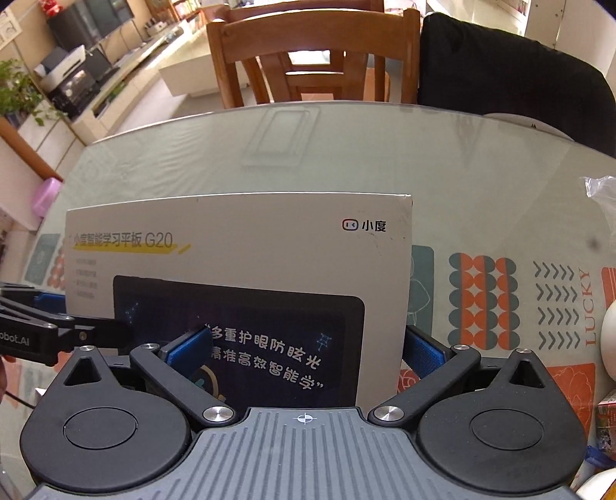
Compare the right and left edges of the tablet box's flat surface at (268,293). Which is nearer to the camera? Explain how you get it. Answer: Normal (right, down, forward): x=-0.20, y=-0.05, z=-0.98
Result: the right edge
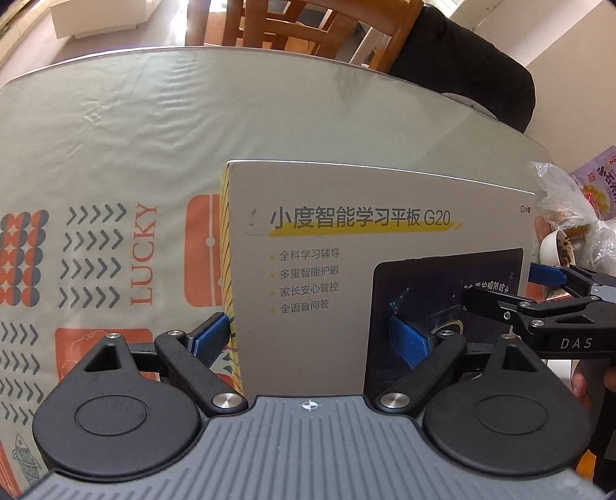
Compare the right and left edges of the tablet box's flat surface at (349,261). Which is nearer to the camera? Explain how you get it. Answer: Normal (right, down, forward): x=0.31, y=0.13, z=-0.94
Result: the left edge
